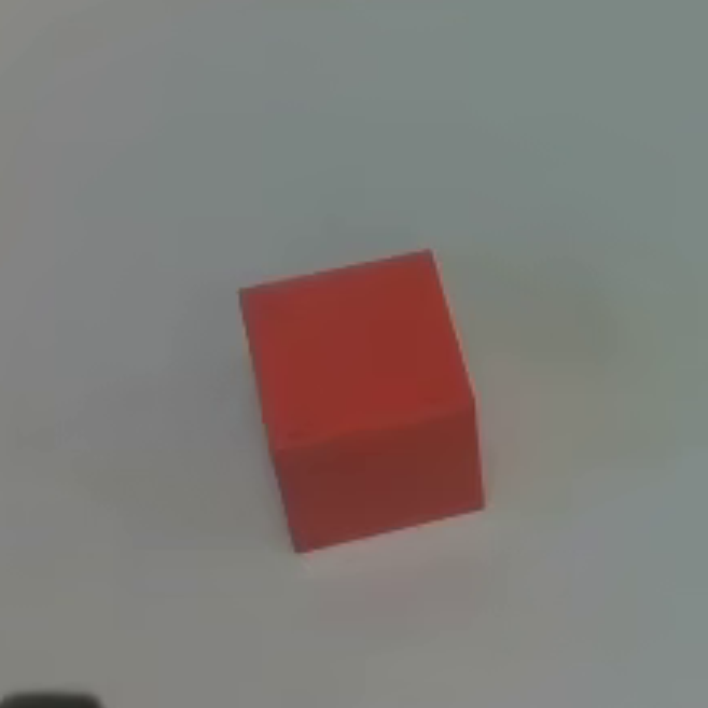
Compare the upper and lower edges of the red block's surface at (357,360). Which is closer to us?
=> the lower edge
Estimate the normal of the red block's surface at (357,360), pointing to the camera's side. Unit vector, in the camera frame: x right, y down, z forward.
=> (-0.10, -0.56, -0.82)
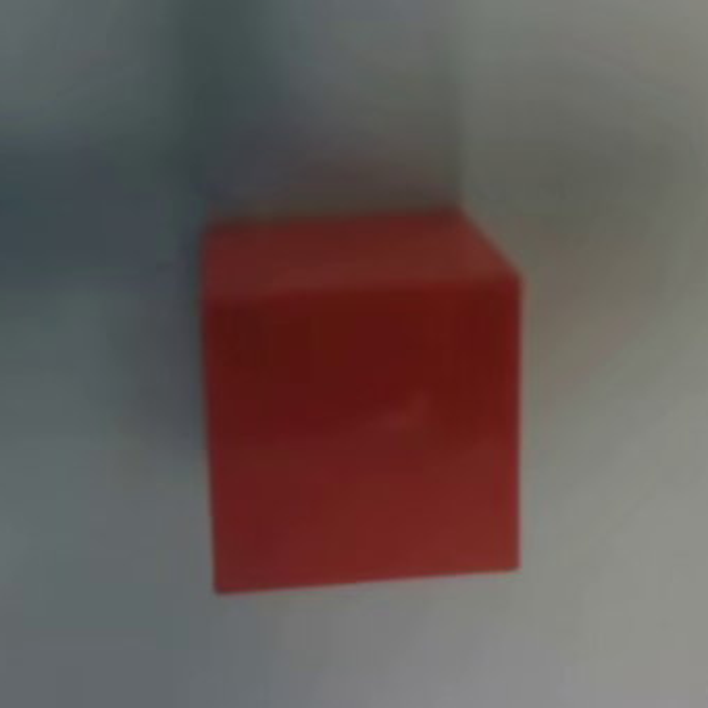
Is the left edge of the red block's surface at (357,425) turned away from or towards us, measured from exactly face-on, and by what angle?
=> 6° towards us
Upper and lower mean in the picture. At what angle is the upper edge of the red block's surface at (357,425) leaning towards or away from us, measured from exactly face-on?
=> 22° towards us
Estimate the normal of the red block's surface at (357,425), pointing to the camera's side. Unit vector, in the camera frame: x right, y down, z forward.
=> (0.10, 0.32, -0.94)
